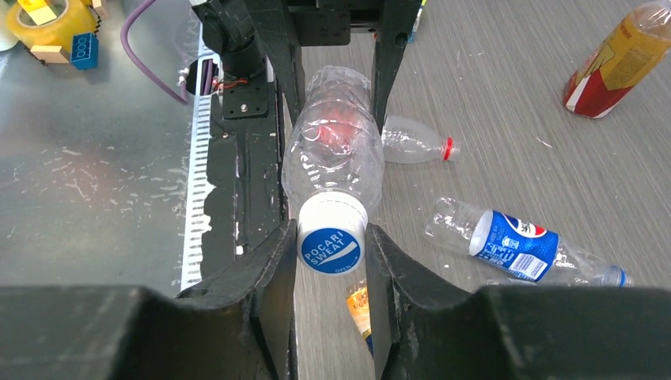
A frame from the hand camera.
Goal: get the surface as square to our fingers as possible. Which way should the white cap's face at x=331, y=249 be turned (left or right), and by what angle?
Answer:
Turn it left by 1 degree.
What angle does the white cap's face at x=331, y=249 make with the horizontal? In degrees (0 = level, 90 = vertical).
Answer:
54 degrees.
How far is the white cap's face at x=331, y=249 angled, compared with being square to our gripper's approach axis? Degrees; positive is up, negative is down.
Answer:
21
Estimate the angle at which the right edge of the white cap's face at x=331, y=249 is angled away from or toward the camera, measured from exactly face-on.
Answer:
0 degrees.
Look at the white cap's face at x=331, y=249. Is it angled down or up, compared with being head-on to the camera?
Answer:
Down.
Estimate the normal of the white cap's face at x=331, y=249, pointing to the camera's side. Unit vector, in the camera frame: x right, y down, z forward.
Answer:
x=0.01, y=0.49, z=-0.87
